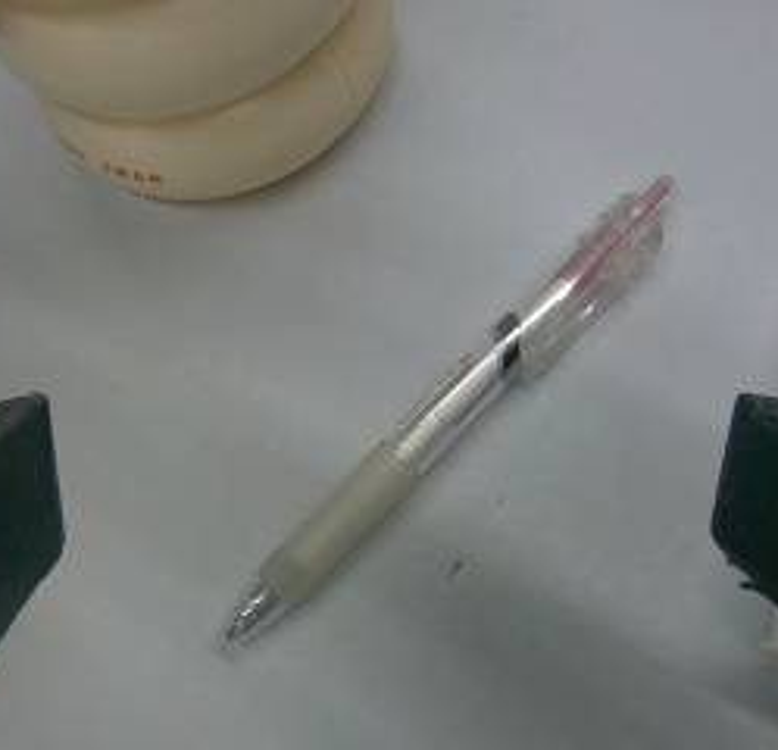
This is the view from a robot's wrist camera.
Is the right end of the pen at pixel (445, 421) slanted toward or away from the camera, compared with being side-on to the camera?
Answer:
away from the camera
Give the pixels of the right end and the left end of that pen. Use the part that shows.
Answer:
(684, 190) and (223, 634)
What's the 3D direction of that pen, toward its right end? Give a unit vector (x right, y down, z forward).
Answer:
(0.71, -0.67, 0.20)
